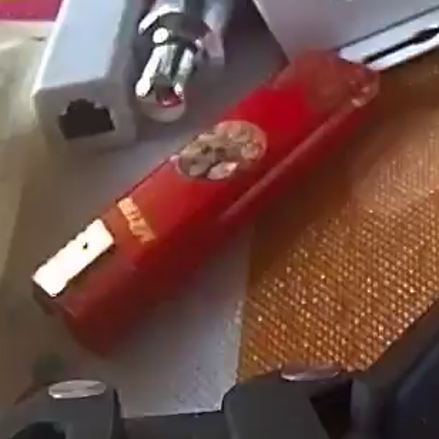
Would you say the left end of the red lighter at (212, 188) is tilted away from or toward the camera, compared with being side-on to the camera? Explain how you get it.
Ends: left (63, 321); right (366, 58)
Axis, right to left (right, down, forward): (-0.70, 0.61, -0.37)
Result: Toward the camera
